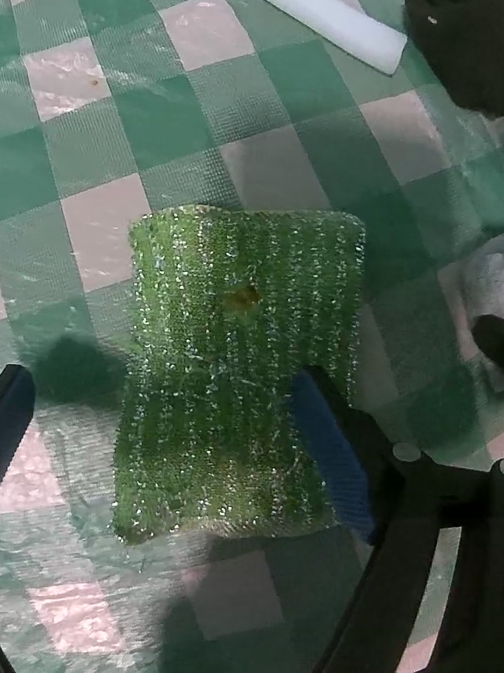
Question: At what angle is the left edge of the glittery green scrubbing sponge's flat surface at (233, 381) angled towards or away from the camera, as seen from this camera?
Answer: Towards by 8°

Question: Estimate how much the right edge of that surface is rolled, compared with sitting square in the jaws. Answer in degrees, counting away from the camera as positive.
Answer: -3

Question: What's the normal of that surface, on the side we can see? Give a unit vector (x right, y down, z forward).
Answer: (0.18, -0.02, -0.98)

